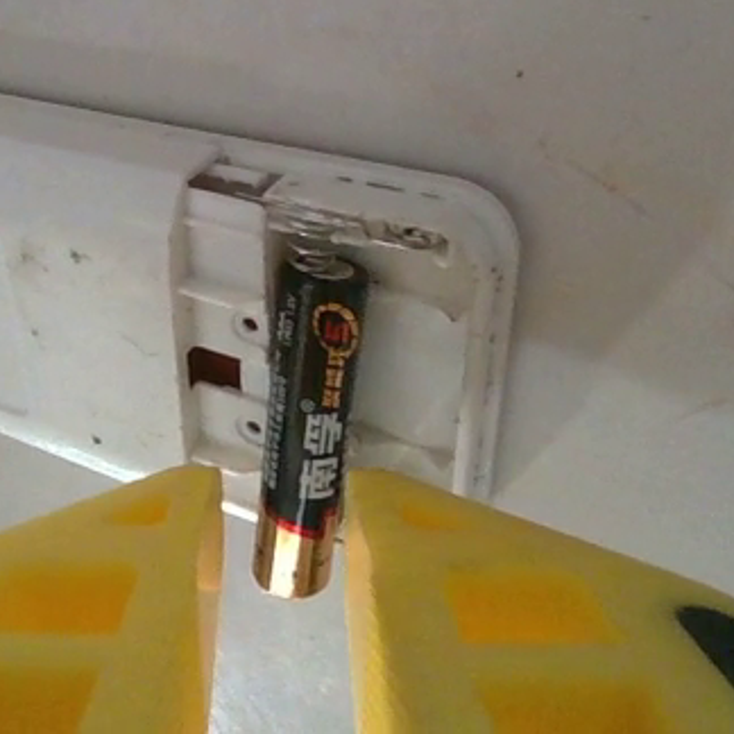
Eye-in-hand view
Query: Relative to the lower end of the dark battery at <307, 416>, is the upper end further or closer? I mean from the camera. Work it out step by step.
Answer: Ends: upper <323, 249>; lower <290, 598>
Axis, lower to upper (right, down, forward): x=0.11, y=-0.85, z=-0.52
Result: closer
